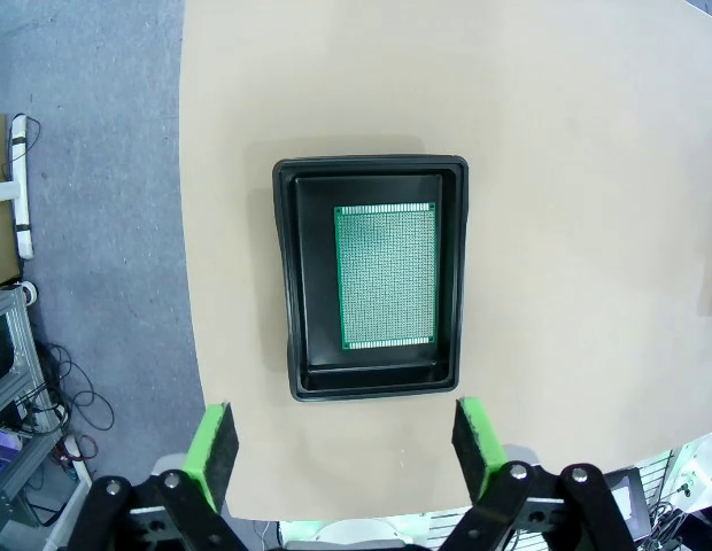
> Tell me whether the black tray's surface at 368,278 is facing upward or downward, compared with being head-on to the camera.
down
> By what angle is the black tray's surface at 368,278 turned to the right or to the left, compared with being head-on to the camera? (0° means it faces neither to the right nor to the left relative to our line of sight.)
6 deg right
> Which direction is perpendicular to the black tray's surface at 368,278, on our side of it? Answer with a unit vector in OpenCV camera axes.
[0.08, 0.27, -0.96]
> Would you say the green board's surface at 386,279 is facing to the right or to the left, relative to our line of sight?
right
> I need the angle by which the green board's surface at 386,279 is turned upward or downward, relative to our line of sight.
17 deg down
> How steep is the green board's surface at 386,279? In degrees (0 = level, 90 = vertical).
1 deg
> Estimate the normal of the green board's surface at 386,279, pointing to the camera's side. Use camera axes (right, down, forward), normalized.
[0.08, 0.27, -0.96]
